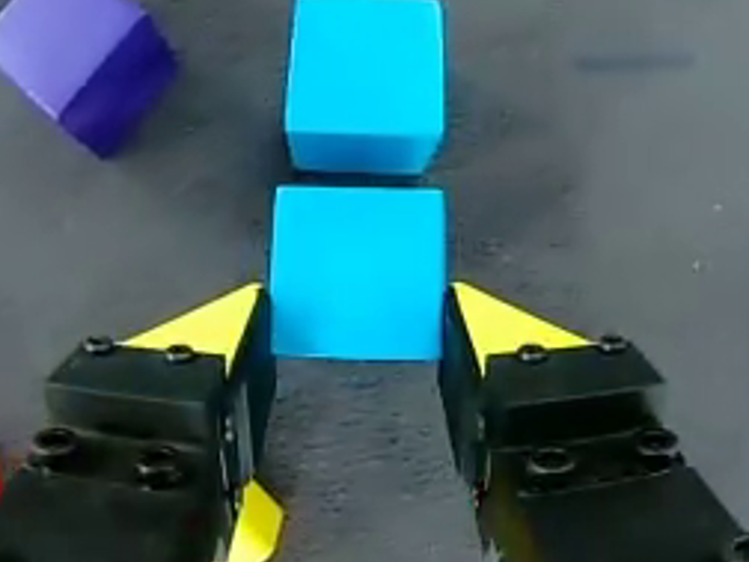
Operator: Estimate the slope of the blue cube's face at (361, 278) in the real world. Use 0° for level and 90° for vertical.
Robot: 3°
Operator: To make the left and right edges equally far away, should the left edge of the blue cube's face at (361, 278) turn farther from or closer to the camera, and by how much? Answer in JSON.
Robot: {"turn": "none", "degrees": 0}
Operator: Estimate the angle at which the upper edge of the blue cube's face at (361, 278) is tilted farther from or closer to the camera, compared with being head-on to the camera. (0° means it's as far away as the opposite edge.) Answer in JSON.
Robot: {"direction": "farther", "degrees": 1}
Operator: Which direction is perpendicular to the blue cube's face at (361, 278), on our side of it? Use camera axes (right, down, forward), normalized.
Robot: [0.03, -0.01, -1.00]
